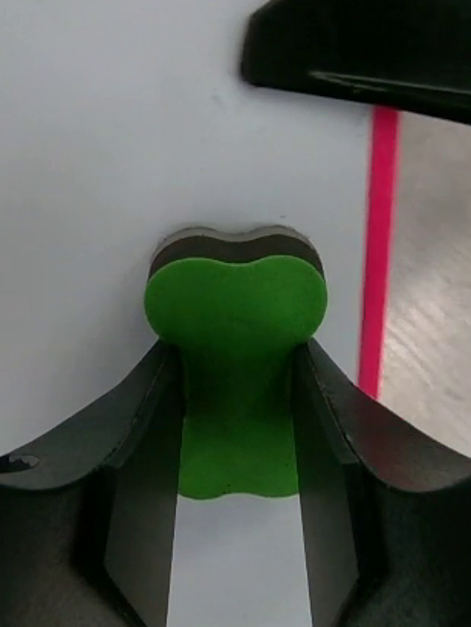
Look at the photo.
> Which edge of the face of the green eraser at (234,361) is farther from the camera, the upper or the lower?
The lower edge
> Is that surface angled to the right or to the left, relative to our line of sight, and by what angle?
To the left by 2°
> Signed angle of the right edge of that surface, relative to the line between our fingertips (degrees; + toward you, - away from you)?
1
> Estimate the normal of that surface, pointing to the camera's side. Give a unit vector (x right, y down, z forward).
(-0.03, 0.43, -0.90)
